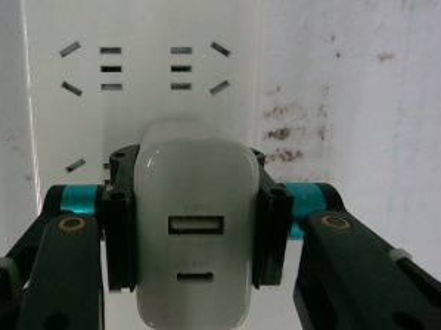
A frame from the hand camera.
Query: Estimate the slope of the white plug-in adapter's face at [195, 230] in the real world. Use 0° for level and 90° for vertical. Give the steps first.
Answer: Normal (right, down, forward): (0.23, 0.25, -0.94)
Up: (0.27, 0.22, -0.94)
Result: 3 degrees
